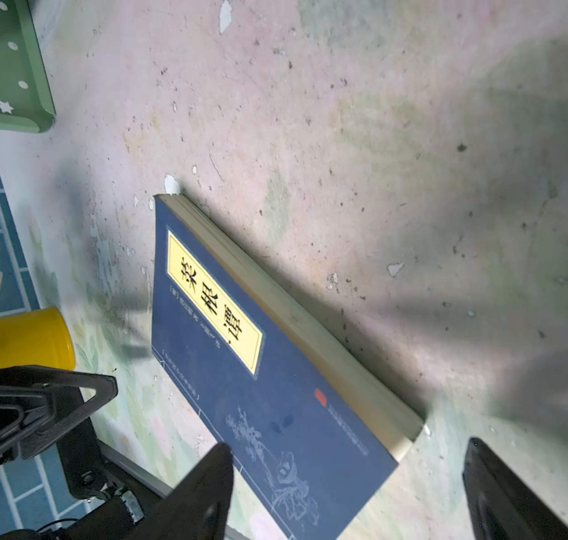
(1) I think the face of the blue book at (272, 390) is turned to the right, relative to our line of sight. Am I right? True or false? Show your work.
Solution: Normal (right, down, forward): x=-0.73, y=0.21, z=-0.65
Result: false
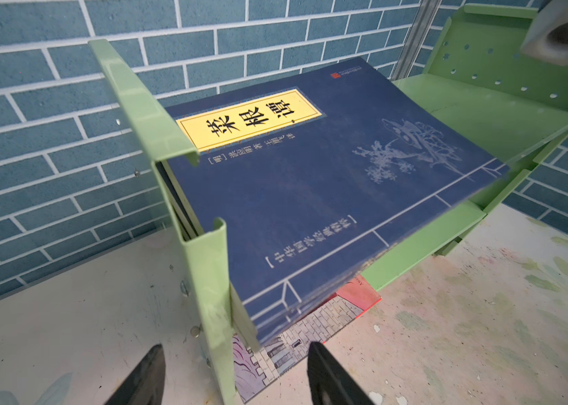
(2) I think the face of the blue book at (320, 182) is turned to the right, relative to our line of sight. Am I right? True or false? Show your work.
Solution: Normal (right, down, forward): x=0.26, y=-0.61, z=-0.74
Result: true
